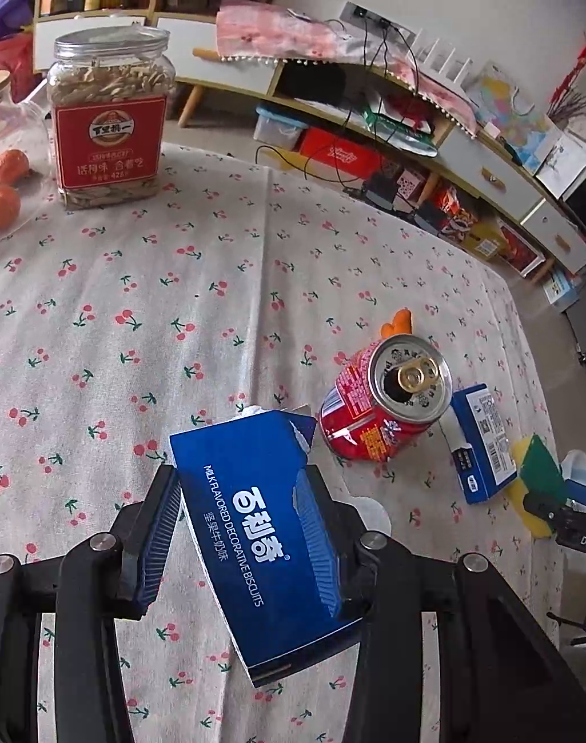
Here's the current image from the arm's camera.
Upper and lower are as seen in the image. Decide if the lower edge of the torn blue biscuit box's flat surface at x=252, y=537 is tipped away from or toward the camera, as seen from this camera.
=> toward
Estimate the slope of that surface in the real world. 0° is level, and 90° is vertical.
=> 19°
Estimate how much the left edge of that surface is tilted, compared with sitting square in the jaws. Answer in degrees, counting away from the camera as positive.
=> -2
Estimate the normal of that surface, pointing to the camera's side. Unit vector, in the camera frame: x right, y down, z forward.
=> x=0.17, y=-0.66, z=-0.73
